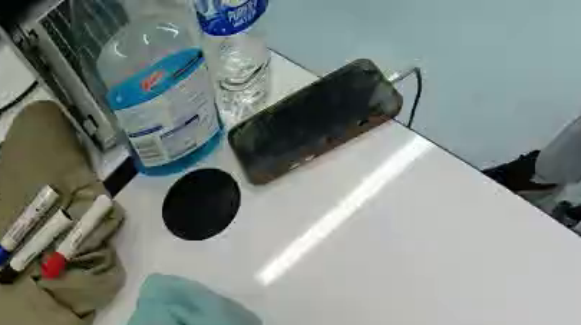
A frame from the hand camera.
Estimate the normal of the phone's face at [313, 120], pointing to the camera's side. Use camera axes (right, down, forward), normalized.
x=-0.02, y=-0.64, z=-0.77
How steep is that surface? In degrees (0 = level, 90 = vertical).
1 degree
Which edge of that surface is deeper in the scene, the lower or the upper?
Upper
